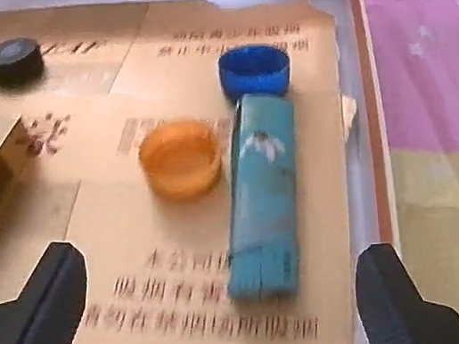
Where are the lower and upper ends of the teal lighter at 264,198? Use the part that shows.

265,301 and 262,94

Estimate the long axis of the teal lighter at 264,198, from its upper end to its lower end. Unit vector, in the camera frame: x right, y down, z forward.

(-0.03, 0.80, -0.59)

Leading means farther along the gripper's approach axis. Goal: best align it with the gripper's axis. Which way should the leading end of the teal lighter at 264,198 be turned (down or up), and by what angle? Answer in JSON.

{"turn": "down", "degrees": 32}

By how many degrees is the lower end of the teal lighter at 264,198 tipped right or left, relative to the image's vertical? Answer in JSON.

{"direction": "right", "degrees": 1}

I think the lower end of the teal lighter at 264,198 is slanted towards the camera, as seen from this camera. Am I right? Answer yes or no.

Yes

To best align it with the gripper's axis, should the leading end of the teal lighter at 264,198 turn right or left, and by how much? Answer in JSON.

{"turn": "left", "degrees": 2}

